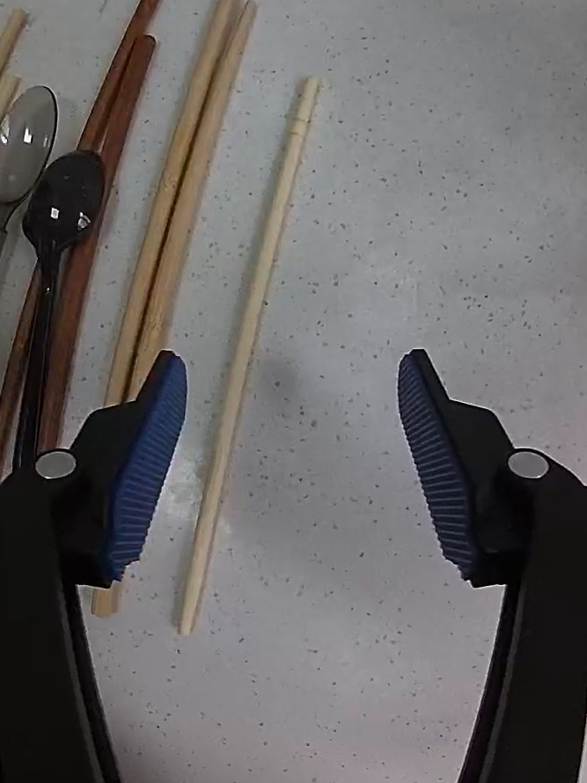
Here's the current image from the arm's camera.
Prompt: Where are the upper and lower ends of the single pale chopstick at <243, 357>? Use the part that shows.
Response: <309, 76> and <182, 634>

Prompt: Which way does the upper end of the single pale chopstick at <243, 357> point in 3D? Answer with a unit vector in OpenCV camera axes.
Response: x=0.21, y=-0.98, z=0.02

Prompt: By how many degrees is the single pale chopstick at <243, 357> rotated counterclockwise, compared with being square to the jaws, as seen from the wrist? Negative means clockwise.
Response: -14

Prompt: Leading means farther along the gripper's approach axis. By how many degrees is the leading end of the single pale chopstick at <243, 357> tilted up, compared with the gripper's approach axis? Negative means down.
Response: 58

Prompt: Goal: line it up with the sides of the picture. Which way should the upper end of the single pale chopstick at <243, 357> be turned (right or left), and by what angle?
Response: turn it left by 13°

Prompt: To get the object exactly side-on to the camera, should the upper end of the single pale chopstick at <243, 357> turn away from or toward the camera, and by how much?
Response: turn it toward the camera by 5°

